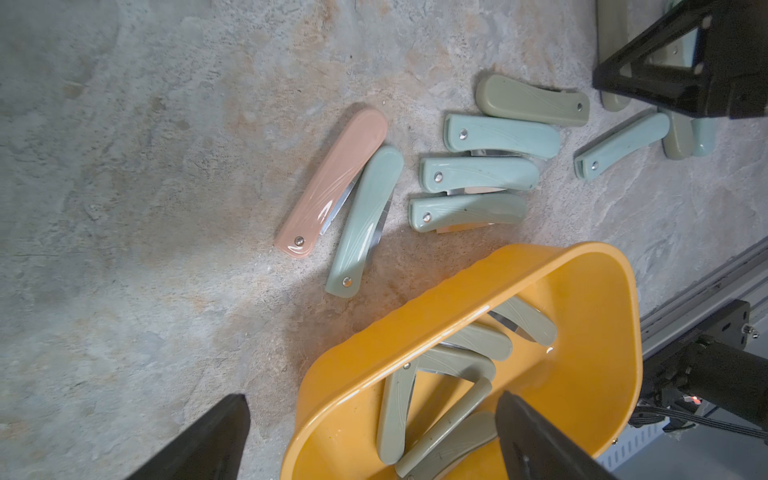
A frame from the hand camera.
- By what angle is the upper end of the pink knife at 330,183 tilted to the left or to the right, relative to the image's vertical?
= 31 deg right.
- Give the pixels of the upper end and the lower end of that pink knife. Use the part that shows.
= 376,107 and 287,254
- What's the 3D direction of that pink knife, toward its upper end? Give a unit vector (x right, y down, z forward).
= [0.56, -0.83, -0.01]
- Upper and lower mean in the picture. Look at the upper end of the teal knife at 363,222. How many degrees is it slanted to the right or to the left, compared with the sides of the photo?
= 20 deg right.
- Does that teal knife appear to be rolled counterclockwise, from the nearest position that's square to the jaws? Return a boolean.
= False
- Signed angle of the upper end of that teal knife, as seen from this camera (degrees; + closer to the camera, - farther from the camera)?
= 2
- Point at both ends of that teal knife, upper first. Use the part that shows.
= 390,145 and 337,296
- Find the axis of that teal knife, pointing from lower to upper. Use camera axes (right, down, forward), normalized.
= [0.36, -0.93, -0.06]
